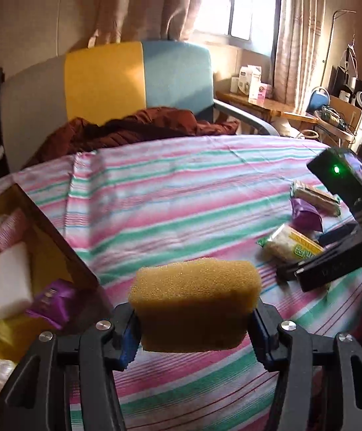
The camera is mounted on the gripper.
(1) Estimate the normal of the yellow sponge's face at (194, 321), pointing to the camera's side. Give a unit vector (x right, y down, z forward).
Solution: (-0.02, 0.31, -0.95)
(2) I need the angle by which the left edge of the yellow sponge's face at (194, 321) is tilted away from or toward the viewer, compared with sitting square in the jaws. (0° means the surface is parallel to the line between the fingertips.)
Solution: toward by 2°
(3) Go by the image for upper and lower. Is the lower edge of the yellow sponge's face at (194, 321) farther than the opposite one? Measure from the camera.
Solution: yes
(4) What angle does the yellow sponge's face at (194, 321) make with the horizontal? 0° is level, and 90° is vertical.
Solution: 67°
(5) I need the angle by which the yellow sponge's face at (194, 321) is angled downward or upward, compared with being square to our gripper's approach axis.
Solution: down by 7°
